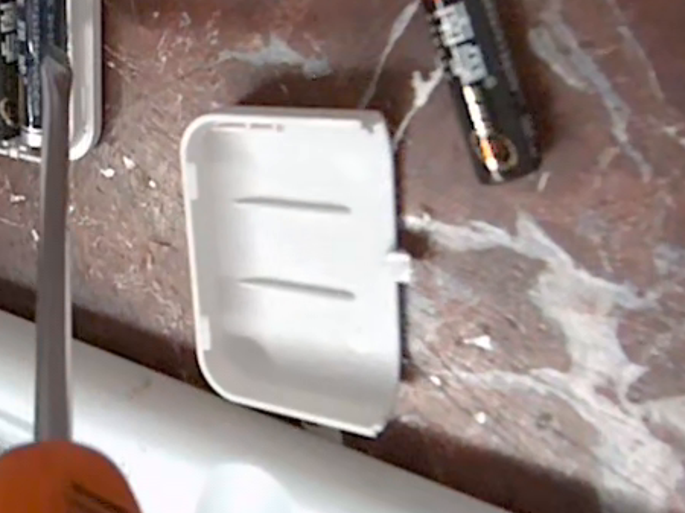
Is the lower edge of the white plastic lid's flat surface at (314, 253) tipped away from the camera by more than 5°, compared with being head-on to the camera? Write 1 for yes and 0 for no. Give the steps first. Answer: Normal (right, down, forward): (-0.34, 0.34, -0.88)
Result: 1
